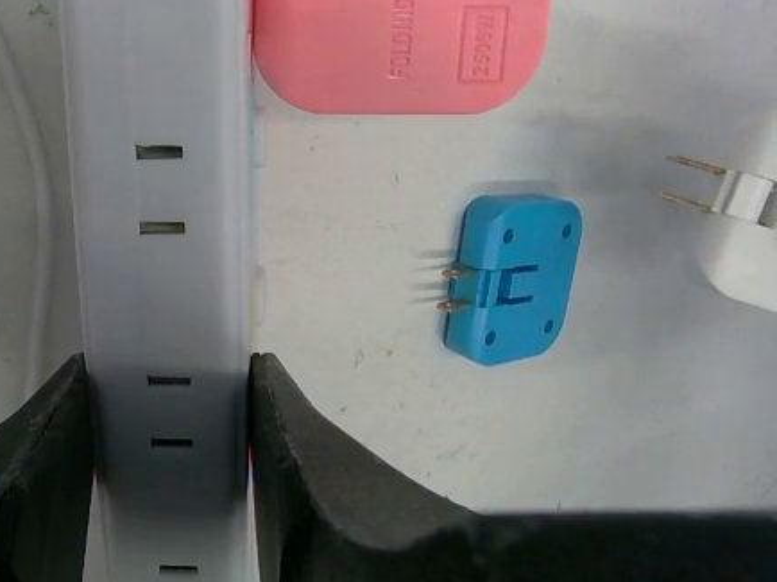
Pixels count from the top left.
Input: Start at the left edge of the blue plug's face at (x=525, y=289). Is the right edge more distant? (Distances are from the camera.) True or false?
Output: true
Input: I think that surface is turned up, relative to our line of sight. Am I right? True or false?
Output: false
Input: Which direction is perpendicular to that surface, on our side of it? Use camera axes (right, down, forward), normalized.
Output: [0.67, 0.29, -0.69]
